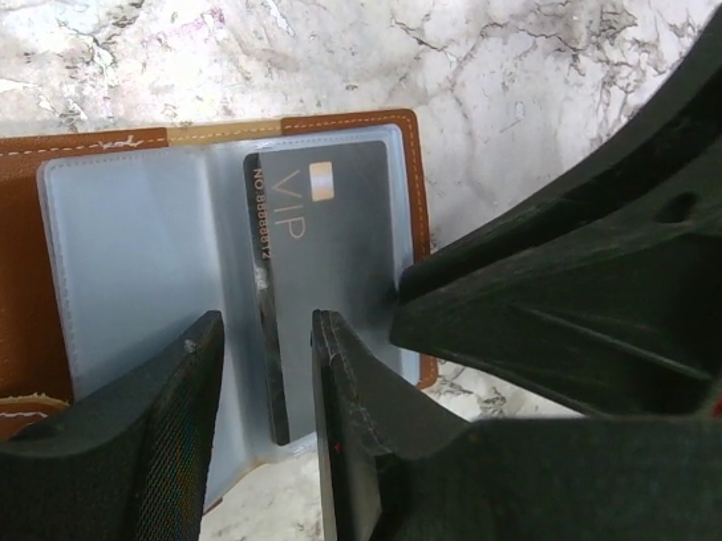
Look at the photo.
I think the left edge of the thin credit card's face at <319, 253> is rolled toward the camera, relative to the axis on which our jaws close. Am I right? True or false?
true

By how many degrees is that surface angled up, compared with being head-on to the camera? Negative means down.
-8

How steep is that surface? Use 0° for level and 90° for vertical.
5°

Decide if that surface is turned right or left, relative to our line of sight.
right

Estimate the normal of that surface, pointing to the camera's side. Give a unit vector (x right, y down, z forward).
x=0.73, y=0.13, z=-0.67

